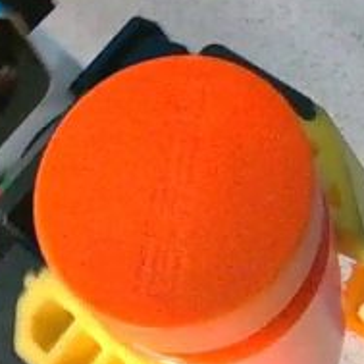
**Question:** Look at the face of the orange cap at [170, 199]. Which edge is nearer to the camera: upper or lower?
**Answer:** The lower edge

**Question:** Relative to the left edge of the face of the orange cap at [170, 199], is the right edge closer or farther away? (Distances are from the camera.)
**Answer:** Closer

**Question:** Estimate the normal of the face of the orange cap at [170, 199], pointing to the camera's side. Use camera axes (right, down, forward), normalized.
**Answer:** (-0.20, -0.35, -0.92)

